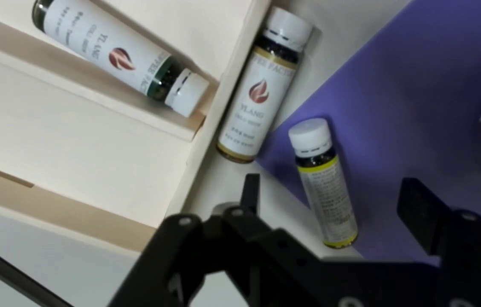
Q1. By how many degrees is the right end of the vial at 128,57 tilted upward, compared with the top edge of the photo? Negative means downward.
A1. -31

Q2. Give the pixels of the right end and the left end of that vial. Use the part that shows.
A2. 200,100 and 35,1

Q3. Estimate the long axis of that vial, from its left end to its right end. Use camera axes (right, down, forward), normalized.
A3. (0.85, 0.49, 0.17)

